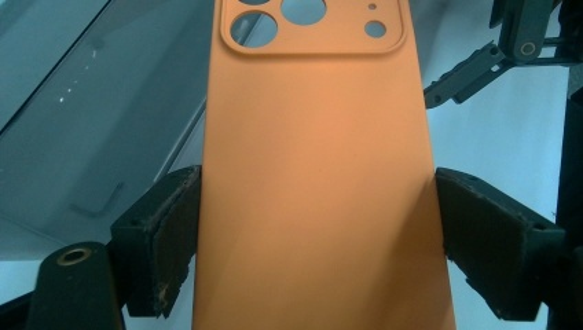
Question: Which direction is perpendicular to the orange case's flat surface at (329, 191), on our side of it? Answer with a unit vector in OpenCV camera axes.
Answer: [0.02, -0.29, -0.96]

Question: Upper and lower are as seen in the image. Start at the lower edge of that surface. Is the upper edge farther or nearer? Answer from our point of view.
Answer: Farther.

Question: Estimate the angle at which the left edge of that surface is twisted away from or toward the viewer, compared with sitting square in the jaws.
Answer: 1 degree toward the viewer.

